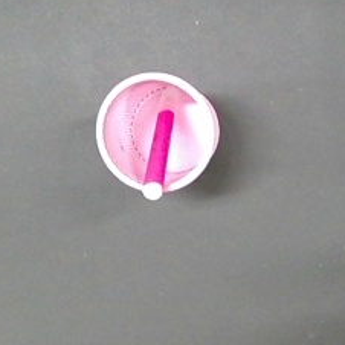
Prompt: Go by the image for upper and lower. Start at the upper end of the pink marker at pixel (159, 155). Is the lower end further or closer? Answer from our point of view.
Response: closer

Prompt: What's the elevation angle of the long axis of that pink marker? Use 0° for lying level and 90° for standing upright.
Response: 54 deg

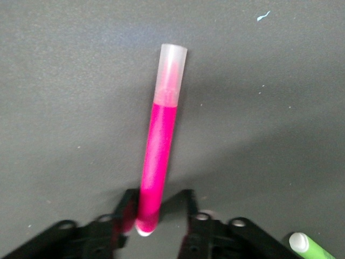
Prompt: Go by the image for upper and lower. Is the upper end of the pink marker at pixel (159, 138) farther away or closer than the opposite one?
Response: closer

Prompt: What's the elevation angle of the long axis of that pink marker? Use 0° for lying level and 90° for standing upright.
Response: 2 deg

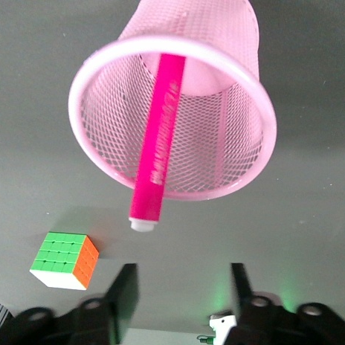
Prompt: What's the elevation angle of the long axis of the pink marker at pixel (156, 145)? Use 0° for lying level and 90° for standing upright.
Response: 47 deg

